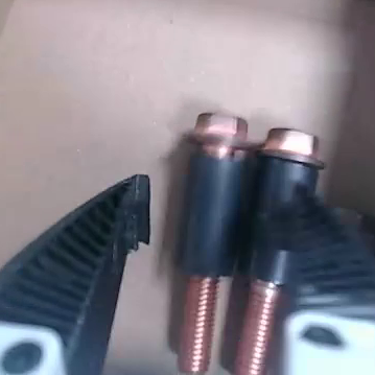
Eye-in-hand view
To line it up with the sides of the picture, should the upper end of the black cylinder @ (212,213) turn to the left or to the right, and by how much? turn it 3 deg left
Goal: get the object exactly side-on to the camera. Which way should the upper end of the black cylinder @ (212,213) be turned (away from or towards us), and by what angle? turn it 3 deg away from us
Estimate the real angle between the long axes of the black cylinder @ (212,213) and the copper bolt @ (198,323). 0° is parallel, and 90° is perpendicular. 6 deg
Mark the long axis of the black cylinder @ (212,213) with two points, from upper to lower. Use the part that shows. (216,152) and (209,277)
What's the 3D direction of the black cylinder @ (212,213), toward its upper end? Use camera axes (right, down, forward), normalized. (0.07, -1.00, 0.00)
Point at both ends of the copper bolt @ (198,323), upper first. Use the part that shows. (204,275) and (191,374)
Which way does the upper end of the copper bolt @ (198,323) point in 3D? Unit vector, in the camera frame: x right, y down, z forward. (0.14, -0.99, -0.08)
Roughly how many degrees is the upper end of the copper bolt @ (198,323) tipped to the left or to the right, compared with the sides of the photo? 7 deg right
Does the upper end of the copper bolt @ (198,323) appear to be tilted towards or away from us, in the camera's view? towards
